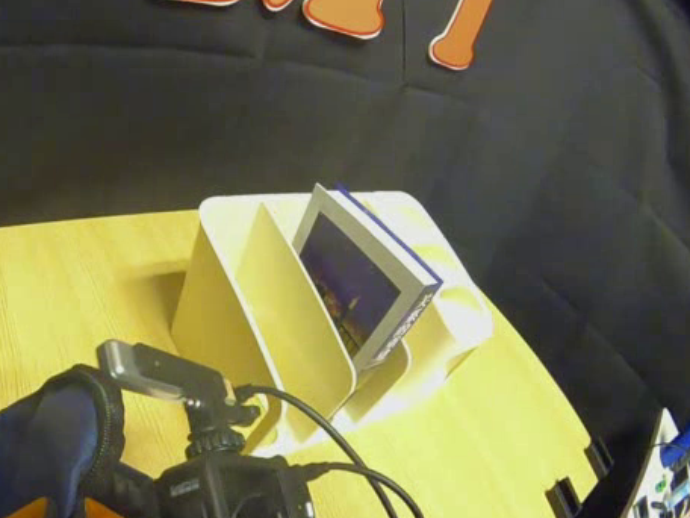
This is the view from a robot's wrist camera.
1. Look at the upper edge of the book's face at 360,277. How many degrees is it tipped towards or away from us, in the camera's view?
Towards by 7°.
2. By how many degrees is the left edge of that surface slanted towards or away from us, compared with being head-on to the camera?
Away by 46°.
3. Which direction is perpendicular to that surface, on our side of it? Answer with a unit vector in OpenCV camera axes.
[-0.74, 0.06, -0.67]
